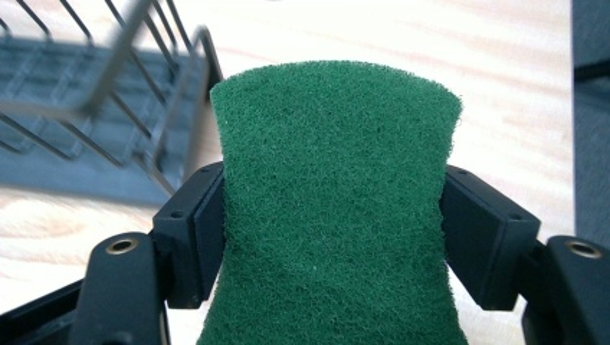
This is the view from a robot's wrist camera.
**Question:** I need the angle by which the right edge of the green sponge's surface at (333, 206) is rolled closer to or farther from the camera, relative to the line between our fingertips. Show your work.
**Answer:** Normal (right, down, forward): x=-0.02, y=-0.12, z=-0.99
Line between the fingertips: x=1.00, y=0.01, z=0.01
Result: Closer by 1 deg

